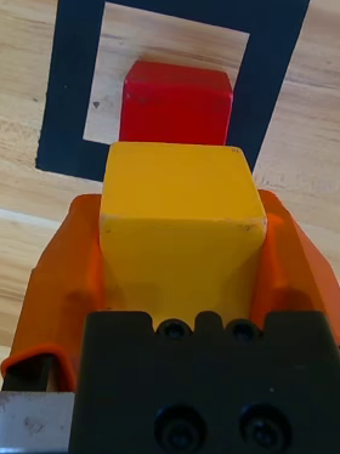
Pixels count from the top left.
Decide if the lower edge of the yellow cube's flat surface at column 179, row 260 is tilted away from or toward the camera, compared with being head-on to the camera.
away from the camera
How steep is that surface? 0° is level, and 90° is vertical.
6 degrees
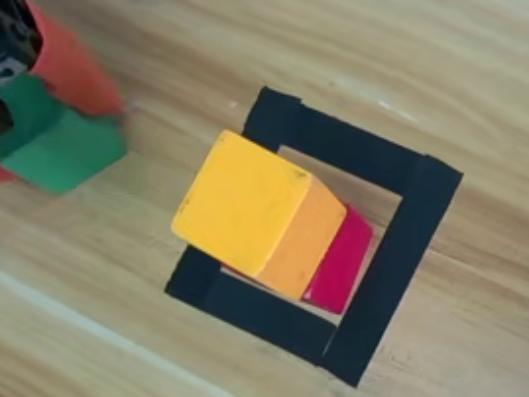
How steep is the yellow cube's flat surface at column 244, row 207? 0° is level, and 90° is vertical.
1 degree
